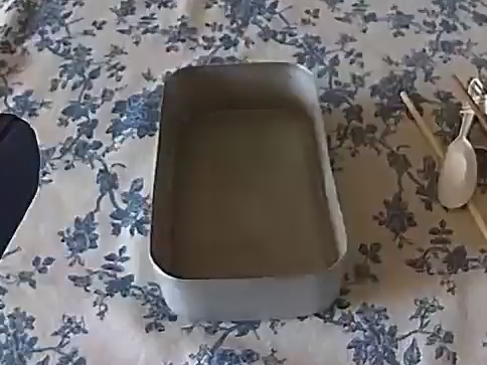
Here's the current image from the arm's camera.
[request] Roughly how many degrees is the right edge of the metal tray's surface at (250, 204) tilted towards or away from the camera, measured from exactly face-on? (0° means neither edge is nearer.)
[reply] Towards by 3 degrees.
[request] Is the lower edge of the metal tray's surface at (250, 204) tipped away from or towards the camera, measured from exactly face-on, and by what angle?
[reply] Towards by 37 degrees.
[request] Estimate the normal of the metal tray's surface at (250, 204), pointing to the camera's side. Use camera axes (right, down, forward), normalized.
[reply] x=-0.05, y=-0.63, z=-0.77
